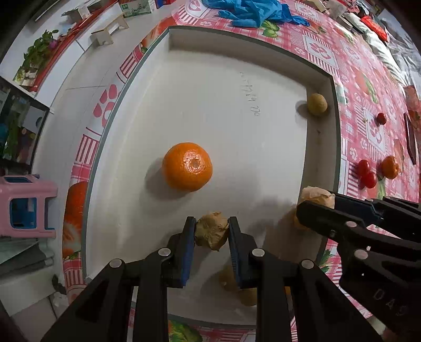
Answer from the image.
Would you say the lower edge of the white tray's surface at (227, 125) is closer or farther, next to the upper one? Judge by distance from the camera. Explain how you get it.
Normal (right, down, forward): x=0.04, y=-0.13, z=-0.99
Result: Closer.

